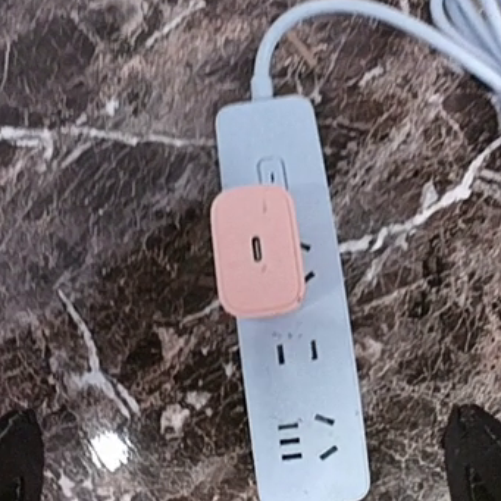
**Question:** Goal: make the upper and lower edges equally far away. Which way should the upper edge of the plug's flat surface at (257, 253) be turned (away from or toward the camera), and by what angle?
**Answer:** turn it toward the camera by 10°

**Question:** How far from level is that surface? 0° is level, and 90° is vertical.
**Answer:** 1°

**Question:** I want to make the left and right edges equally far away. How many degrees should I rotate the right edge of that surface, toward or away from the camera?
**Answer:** turn it away from the camera by 5°

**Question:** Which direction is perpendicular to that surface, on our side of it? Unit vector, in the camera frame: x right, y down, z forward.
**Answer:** (-0.09, -0.17, -0.98)

